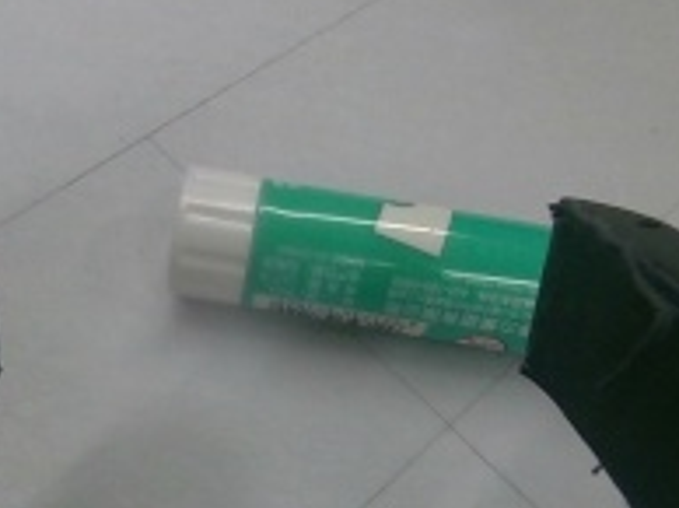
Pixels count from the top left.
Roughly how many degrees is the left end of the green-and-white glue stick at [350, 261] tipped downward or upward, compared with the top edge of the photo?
9 deg upward.
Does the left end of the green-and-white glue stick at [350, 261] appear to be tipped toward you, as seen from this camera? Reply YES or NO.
YES
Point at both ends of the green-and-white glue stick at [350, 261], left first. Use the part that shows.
[174, 234] and [539, 289]
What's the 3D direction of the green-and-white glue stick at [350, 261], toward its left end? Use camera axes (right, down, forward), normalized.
(-0.98, -0.15, -0.13)
